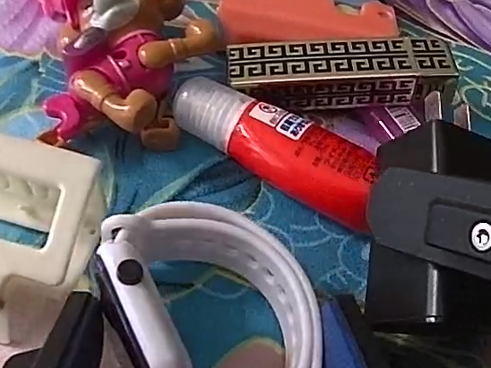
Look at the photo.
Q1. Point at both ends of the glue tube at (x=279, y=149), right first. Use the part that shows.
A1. (x=382, y=207) and (x=176, y=92)

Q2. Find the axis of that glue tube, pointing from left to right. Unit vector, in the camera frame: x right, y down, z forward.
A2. [0.82, 0.49, -0.30]

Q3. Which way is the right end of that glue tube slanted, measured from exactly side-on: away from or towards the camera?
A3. Towards.

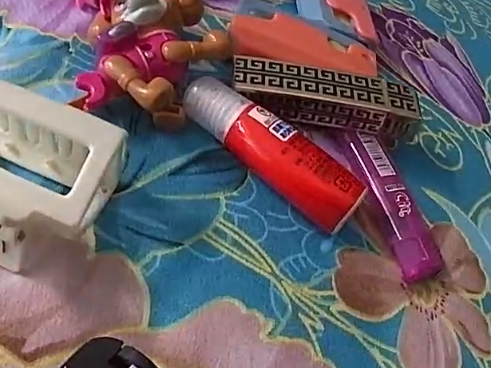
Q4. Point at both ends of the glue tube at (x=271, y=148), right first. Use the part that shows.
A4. (x=350, y=215) and (x=187, y=85)

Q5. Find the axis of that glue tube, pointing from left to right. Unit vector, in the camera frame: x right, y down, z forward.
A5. [0.74, 0.62, -0.25]

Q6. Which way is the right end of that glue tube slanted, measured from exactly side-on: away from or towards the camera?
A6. Towards.

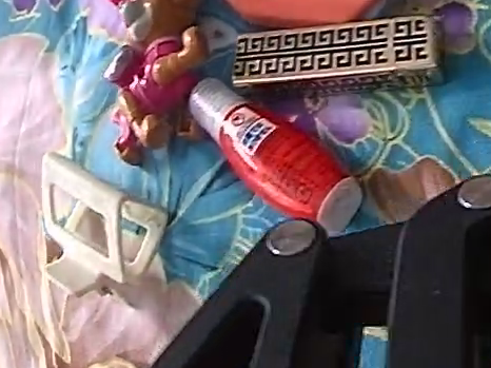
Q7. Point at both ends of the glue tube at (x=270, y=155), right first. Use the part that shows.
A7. (x=352, y=218) and (x=194, y=87)

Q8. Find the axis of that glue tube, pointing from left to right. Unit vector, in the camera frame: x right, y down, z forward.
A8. [0.62, 0.51, -0.59]

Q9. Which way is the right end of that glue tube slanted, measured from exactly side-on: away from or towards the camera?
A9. Towards.

